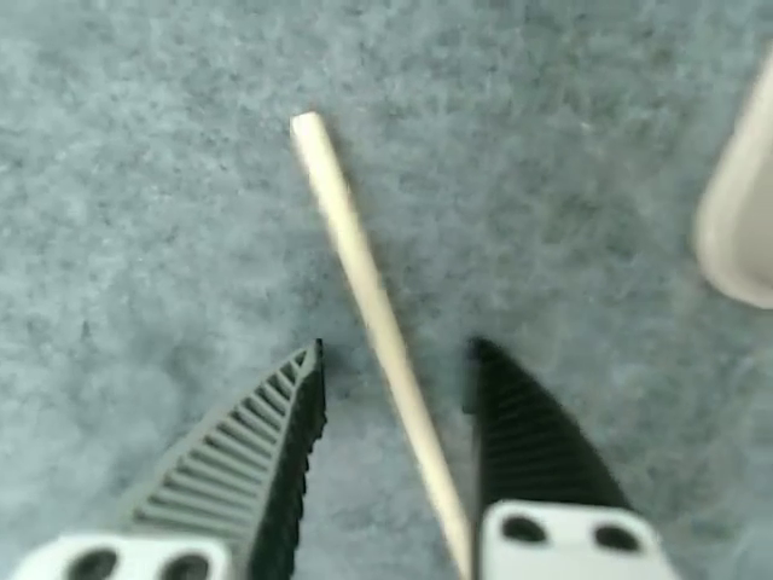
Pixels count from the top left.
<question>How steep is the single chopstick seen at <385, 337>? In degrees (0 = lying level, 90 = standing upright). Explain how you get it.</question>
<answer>Ends: upper <303, 113>; lower <474, 578>
Axis, lower to upper (right, down, forward): x=-0.33, y=-0.92, z=-0.18
Up: x=0.05, y=0.17, z=-0.98
Result: 0 degrees</answer>
